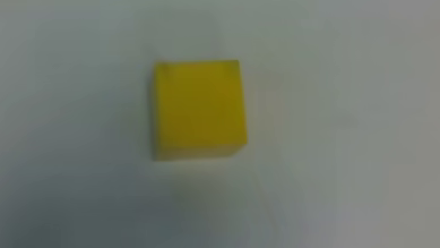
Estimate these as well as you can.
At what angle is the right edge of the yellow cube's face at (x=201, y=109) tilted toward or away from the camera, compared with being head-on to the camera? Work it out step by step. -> Normal (right, down, forward): x=0.17, y=-0.24, z=-0.96
Result: Away by 9 degrees.
